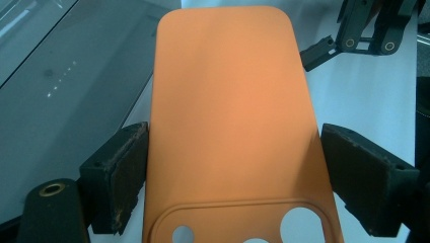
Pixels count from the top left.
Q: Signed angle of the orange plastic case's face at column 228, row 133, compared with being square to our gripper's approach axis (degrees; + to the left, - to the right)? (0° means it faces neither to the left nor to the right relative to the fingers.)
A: 0
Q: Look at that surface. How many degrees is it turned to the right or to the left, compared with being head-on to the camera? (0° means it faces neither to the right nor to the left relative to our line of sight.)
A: To the right by 3 degrees.
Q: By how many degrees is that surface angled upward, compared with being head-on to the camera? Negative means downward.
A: 21
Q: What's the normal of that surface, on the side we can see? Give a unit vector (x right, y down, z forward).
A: (0.00, -0.40, -0.92)
